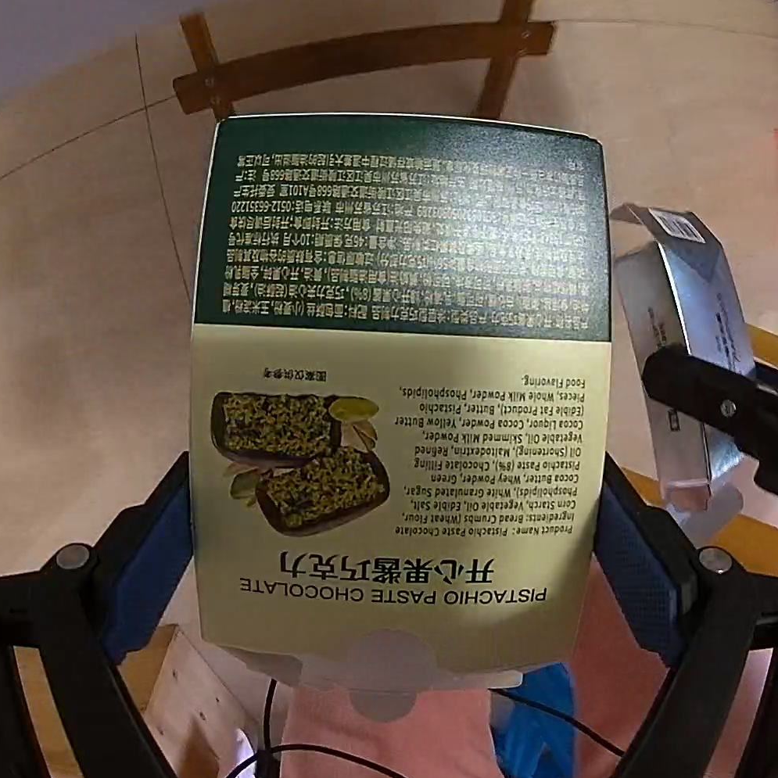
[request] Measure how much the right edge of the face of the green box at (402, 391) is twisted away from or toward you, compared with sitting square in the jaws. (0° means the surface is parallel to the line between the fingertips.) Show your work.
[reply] Normal (right, down, forward): [0.02, 0.05, -1.00]
Line between the fingertips: [1.00, 0.00, 0.01]
Result: 0 degrees
